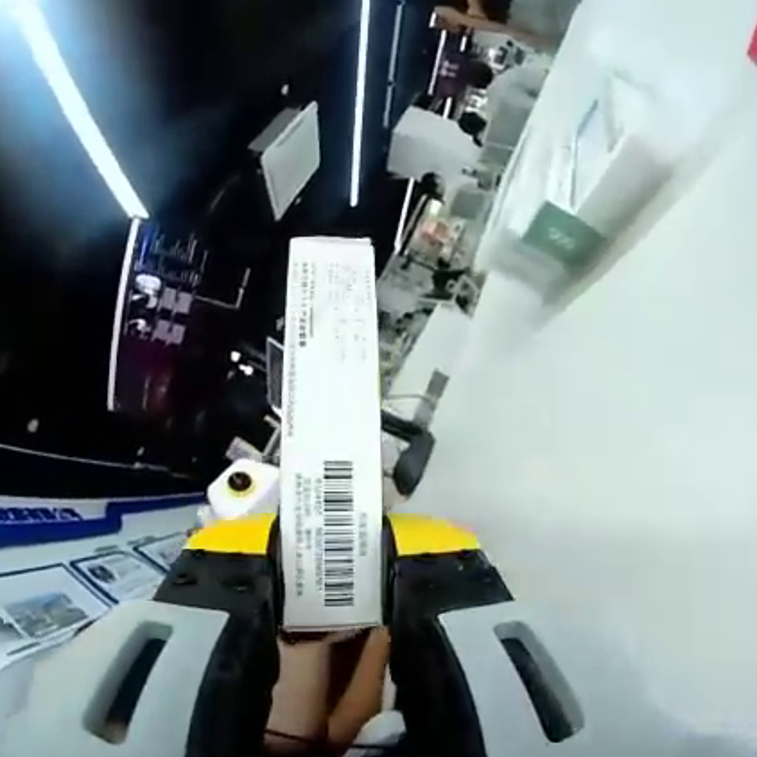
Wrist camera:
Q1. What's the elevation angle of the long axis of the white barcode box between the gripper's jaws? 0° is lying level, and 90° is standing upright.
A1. 27 deg

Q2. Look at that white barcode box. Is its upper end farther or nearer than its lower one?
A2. Farther

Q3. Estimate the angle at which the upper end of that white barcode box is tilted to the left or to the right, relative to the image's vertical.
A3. 0 deg

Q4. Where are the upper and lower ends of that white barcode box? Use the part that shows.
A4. (332, 237) and (333, 631)

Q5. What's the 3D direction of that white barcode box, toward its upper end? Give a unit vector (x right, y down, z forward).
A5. x=-0.04, y=-0.95, z=0.30

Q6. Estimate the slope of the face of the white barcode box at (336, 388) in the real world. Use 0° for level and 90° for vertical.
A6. 90 deg

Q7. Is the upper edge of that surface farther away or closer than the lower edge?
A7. Farther away

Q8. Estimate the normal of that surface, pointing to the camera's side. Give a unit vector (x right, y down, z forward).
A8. x=0.12, y=-0.28, z=-0.95

